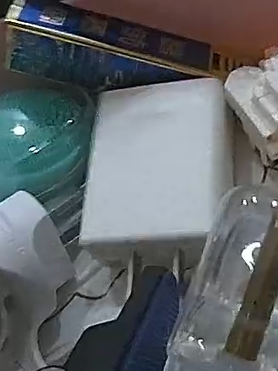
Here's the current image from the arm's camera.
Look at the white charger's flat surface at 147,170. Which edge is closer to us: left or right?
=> the right edge
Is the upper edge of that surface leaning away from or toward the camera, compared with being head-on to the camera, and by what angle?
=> 35° away from the camera
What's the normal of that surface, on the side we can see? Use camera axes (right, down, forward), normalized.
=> [-0.35, -0.52, -0.78]
